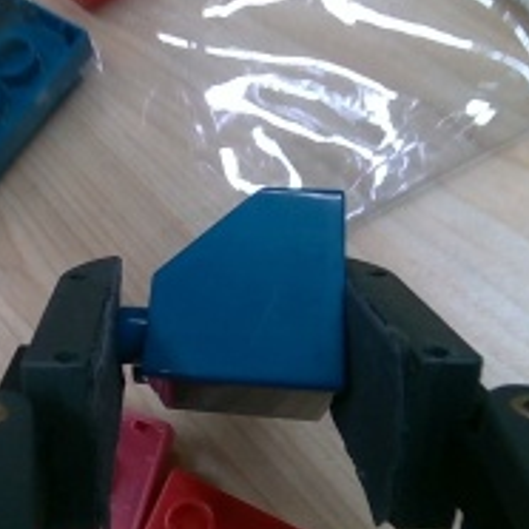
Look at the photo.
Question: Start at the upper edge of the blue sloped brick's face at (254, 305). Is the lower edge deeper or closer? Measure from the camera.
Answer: Closer

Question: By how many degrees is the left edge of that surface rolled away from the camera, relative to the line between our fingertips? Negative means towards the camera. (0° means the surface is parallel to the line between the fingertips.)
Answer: 6

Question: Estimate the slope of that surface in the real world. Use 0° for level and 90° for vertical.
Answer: 3°

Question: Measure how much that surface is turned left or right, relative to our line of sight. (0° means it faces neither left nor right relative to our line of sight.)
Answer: 2° right

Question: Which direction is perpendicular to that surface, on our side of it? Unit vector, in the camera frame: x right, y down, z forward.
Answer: [0.05, -0.32, -0.95]

